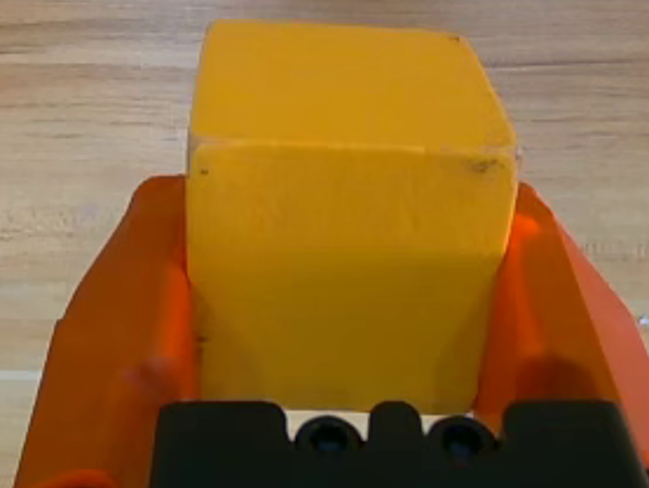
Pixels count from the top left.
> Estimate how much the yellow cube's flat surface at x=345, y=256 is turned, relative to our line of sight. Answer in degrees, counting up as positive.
-32
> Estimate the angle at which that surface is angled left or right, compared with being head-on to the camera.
Right by 5 degrees.
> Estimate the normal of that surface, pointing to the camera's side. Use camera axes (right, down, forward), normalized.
x=0.05, y=0.52, z=-0.85
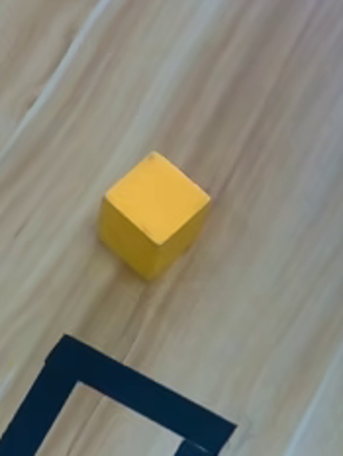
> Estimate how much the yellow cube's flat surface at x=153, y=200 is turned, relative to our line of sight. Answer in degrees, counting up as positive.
34
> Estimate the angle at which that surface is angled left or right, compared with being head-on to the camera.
Right by 8 degrees.
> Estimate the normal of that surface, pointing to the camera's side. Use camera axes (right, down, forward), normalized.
x=0.14, y=-0.53, z=-0.84
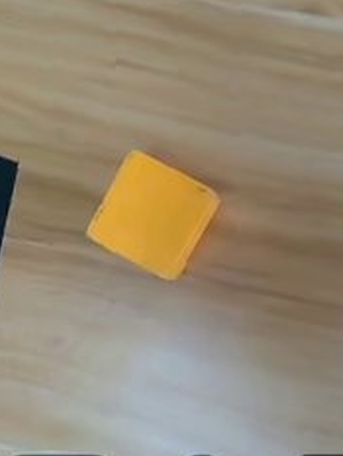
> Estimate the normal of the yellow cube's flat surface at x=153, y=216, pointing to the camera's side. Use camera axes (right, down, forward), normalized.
x=-0.12, y=-0.03, z=-0.99
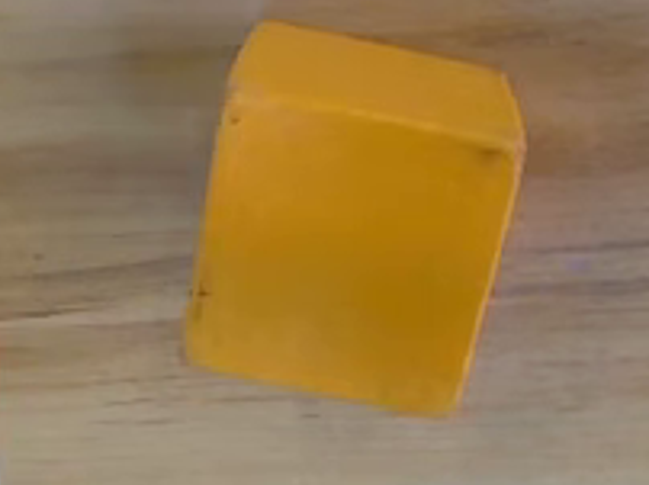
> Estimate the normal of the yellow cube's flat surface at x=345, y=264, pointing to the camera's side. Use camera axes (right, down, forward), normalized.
x=-0.09, y=0.36, z=-0.93
